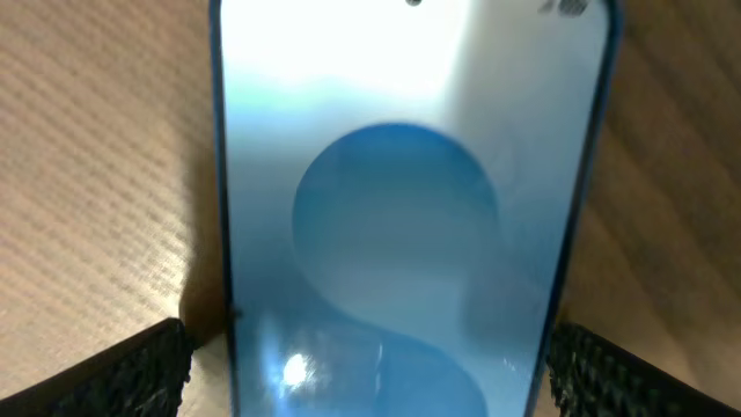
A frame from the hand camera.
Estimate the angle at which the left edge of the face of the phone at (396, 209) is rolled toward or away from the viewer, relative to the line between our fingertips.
1° away from the viewer
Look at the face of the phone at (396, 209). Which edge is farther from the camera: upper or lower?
the lower edge
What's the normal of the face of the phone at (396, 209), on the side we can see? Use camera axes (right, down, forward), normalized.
(-0.03, 0.27, -0.96)
